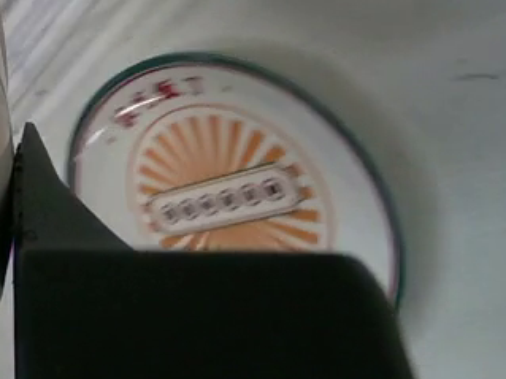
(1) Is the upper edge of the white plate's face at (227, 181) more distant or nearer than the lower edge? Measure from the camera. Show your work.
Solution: Normal (right, down, forward): [-0.39, 0.39, -0.84]
Result: Nearer.
